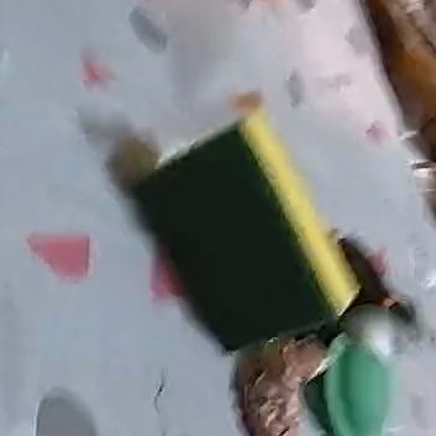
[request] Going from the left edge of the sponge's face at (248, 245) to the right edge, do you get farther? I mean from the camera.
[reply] No.
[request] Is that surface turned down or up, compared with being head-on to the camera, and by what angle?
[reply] 20° down.
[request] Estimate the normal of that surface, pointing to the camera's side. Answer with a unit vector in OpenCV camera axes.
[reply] (-0.39, 0.28, -0.87)
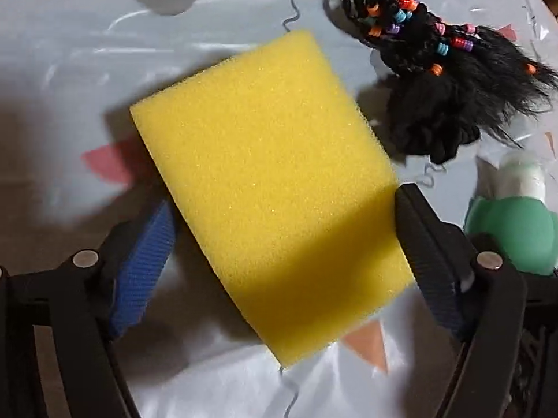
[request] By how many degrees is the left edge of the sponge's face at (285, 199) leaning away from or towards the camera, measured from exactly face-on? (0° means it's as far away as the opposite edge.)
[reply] 9° towards.
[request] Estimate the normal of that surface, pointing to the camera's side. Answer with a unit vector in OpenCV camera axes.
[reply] (0.13, -0.03, -0.99)
